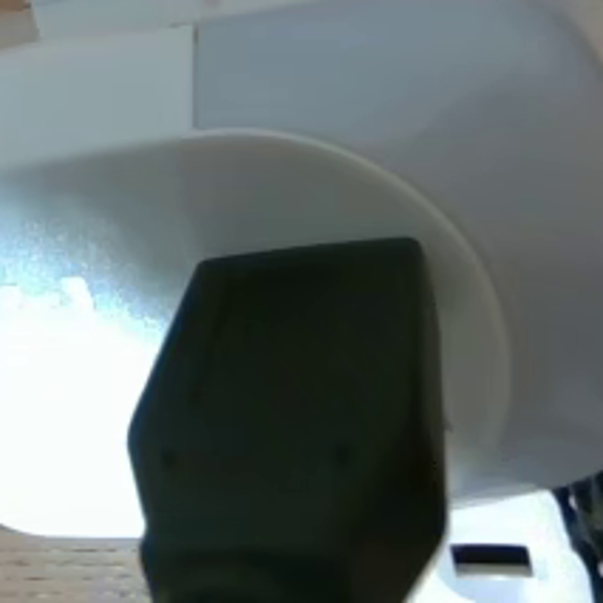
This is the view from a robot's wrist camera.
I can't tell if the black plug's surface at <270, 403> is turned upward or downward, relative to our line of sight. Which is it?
Up.
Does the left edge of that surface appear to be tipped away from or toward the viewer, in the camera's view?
Away.
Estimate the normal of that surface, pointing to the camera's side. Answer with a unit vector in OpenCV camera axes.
x=-0.16, y=-0.87, z=-0.47
